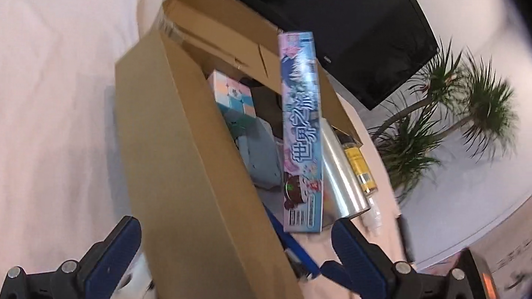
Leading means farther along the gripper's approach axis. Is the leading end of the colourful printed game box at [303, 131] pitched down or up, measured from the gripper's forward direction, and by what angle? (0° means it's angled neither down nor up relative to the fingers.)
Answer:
Up by 67°.
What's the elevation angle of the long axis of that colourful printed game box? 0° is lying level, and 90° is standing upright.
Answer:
26°.
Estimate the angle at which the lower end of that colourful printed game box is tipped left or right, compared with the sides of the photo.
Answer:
Right by 2°.
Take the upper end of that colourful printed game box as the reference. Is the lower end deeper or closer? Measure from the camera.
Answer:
Closer.
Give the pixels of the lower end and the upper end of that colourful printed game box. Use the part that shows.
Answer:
[301, 232] and [296, 32]
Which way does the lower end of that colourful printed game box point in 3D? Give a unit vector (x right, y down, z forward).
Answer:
[-0.01, 0.99, -0.14]
